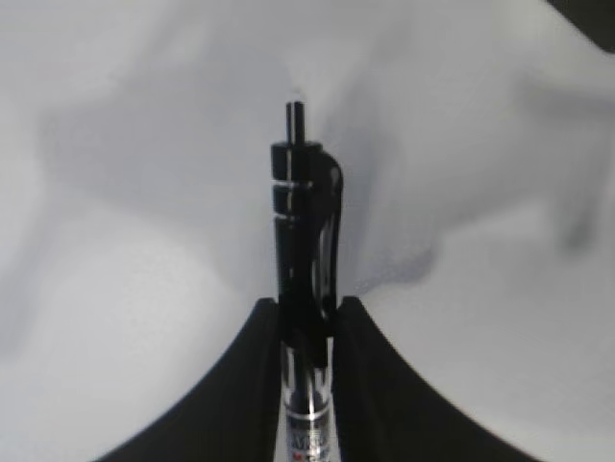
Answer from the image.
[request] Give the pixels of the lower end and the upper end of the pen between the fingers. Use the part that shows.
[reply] (306, 461) and (305, 101)
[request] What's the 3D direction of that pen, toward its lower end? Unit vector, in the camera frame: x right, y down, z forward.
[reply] x=0.00, y=0.96, z=0.27
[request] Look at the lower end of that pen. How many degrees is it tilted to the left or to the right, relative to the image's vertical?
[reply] 0 degrees
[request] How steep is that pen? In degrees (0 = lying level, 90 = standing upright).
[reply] 0 degrees
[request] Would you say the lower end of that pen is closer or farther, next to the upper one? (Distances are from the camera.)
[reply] Farther
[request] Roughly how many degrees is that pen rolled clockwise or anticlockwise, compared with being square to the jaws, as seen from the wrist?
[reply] 0 degrees
